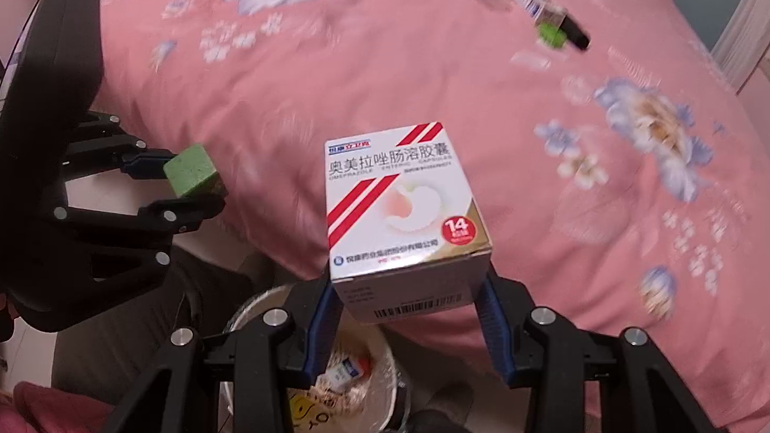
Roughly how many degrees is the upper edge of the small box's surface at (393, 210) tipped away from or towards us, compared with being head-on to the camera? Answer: 36° away from us
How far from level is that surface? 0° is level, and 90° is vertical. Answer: 12°
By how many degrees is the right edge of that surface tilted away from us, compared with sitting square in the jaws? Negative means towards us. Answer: -4
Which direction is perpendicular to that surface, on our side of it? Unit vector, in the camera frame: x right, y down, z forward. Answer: (-0.12, -0.56, -0.82)
